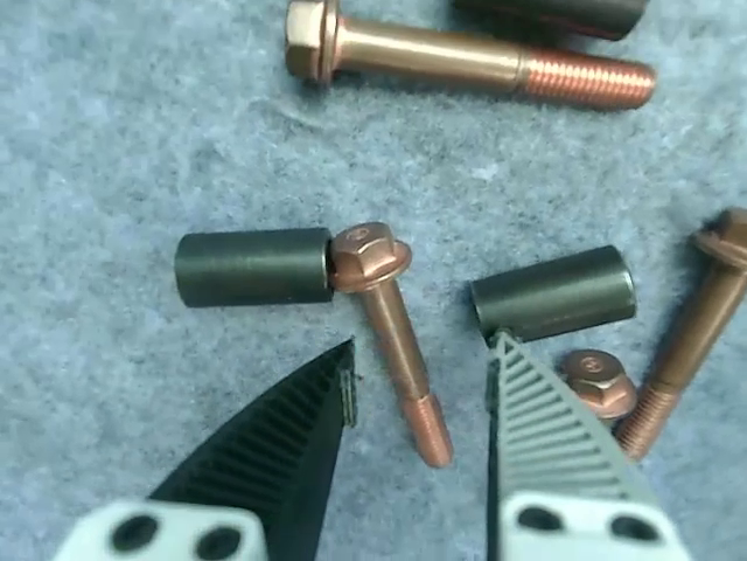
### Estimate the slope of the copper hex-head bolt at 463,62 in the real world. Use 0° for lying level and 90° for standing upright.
6°

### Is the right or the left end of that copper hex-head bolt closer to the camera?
Left

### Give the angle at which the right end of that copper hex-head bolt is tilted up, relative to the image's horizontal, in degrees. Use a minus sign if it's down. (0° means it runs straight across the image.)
-9

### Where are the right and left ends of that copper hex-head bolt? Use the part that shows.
652,92 and 285,33

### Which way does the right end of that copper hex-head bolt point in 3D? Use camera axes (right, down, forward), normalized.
[0.98, 0.09, 0.15]

